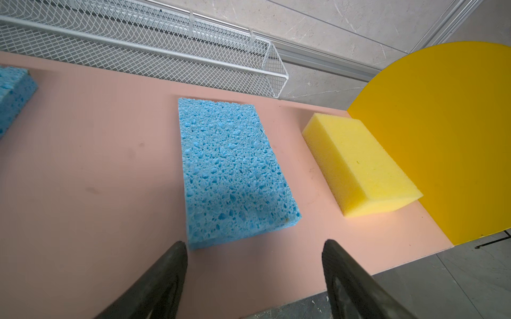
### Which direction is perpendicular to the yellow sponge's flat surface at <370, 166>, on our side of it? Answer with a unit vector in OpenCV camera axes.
[0.29, -0.61, -0.73]

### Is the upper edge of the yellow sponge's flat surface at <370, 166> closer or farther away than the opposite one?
farther away

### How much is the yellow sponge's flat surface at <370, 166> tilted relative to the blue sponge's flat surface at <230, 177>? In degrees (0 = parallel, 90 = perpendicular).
0 deg

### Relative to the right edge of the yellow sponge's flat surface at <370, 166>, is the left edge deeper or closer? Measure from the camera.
closer

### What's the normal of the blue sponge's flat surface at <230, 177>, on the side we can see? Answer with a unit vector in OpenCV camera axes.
[0.29, -0.61, -0.74]

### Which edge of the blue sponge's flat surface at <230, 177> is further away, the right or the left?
the right edge

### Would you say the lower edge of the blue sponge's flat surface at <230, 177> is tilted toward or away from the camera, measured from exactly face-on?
toward the camera

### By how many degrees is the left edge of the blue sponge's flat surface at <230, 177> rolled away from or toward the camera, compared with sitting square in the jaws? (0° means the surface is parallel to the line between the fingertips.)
toward the camera by 17 deg

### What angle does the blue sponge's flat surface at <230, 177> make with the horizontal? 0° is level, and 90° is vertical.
1 deg

